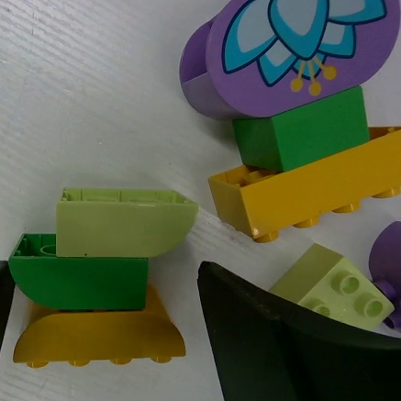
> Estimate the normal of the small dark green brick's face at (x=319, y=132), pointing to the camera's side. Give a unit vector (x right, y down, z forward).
[0.33, 0.20, -0.92]
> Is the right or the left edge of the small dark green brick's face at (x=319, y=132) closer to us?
the left edge
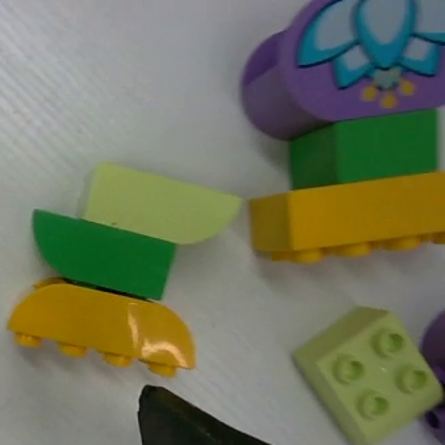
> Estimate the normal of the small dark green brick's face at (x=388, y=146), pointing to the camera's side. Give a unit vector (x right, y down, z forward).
[0.35, -0.01, -0.94]
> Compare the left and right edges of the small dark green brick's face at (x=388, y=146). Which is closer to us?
the left edge
